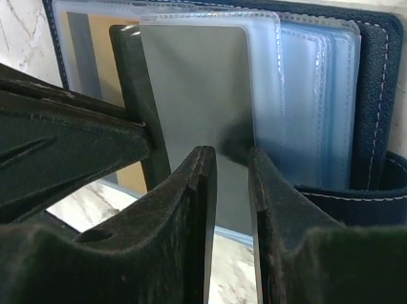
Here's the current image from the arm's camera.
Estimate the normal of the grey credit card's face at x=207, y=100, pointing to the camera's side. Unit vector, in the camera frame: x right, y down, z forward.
x=-0.55, y=0.48, z=-0.68

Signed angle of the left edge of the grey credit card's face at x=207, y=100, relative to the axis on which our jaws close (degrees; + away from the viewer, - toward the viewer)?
28

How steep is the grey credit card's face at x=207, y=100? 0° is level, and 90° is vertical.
7 degrees

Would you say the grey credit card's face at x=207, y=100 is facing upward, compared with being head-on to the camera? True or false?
false

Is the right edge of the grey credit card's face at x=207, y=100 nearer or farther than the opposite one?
nearer

